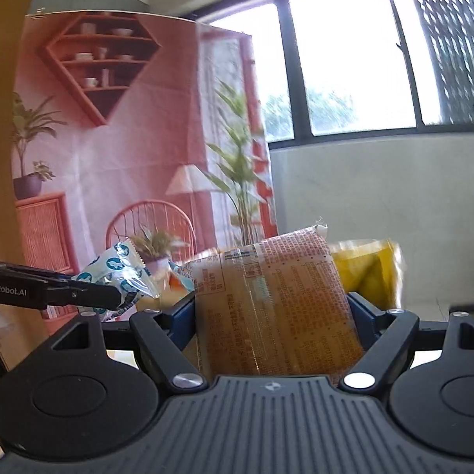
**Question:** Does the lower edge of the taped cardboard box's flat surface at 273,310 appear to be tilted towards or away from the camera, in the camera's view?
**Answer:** Towards.

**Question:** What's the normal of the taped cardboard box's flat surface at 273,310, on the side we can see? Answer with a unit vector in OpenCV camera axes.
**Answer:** x=-0.19, y=-0.45, z=-0.87

